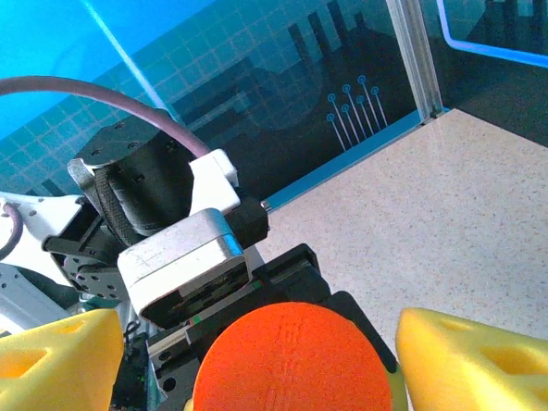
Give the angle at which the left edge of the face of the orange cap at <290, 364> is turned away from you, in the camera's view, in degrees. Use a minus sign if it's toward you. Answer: 5
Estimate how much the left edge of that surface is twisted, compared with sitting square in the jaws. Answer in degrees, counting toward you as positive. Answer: -8
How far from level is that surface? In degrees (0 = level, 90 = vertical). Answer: 19 degrees
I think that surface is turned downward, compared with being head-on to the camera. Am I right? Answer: no
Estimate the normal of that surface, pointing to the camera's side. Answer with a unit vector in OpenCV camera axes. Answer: (-0.12, -0.71, -0.69)
